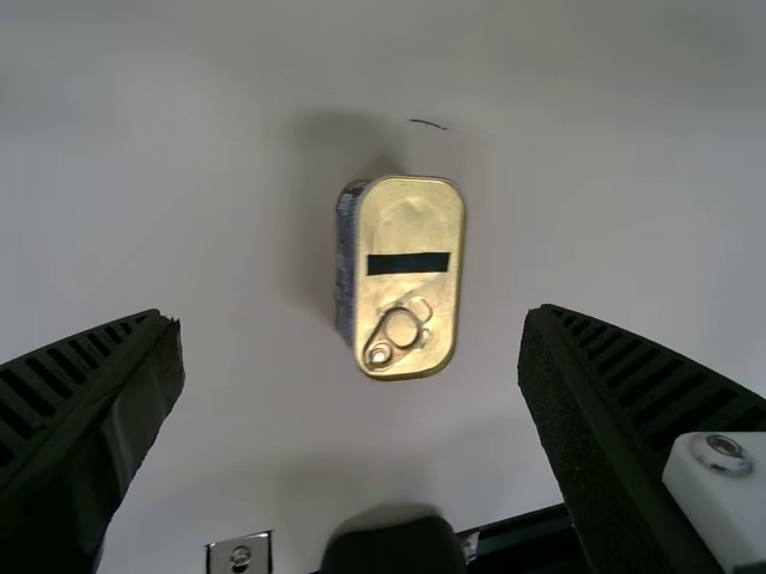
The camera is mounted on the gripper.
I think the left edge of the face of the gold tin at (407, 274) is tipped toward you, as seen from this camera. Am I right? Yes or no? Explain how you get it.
Normal (right, down, forward): [0.34, 0.22, -0.91]
Result: Yes
